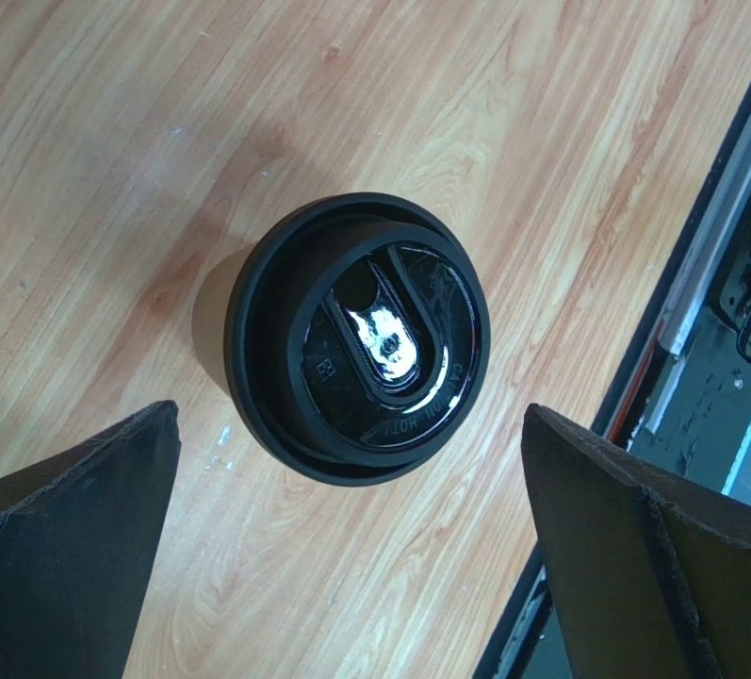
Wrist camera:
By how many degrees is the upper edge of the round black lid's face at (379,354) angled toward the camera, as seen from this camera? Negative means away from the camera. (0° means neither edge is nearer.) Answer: 7
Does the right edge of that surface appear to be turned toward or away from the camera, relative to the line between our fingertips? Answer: Away.
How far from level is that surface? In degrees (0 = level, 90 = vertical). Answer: 0 deg.
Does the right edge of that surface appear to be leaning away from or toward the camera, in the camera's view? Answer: Away.
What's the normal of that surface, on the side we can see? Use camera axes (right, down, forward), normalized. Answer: (0.52, 0.09, -0.85)
